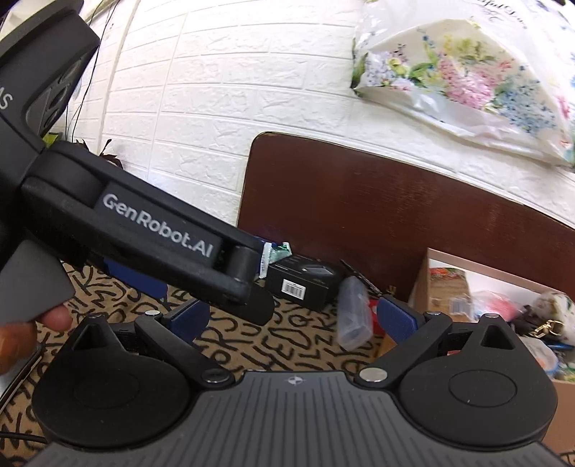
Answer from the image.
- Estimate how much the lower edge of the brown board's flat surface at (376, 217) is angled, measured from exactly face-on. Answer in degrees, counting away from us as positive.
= 6
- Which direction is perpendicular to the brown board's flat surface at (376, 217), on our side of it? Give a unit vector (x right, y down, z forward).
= x=-0.43, y=0.17, z=-0.89
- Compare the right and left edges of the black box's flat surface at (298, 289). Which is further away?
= the left edge
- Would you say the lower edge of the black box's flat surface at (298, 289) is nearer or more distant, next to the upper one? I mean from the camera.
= more distant
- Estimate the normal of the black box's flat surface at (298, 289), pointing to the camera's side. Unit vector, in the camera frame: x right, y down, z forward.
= x=-0.44, y=0.10, z=-0.89
